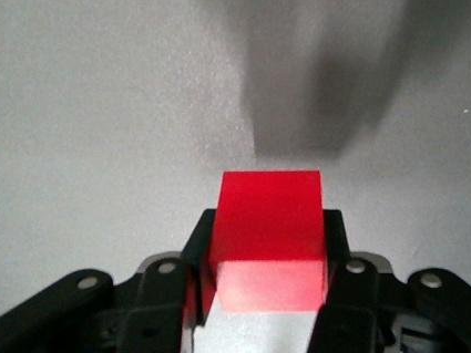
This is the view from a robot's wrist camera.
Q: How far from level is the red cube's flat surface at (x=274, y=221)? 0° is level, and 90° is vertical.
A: 87 degrees
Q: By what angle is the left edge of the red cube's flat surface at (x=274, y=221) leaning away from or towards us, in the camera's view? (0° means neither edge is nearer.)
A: 2 degrees away
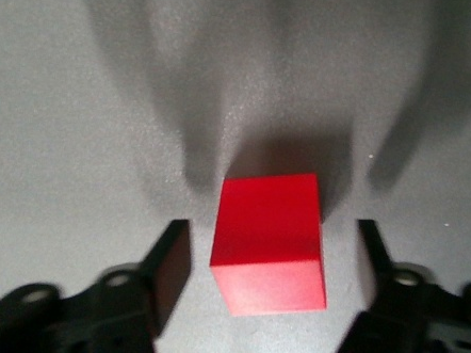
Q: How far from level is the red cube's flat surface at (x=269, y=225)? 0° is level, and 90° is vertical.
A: 90 degrees
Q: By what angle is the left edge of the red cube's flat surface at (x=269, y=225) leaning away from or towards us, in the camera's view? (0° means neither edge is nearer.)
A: 10 degrees away
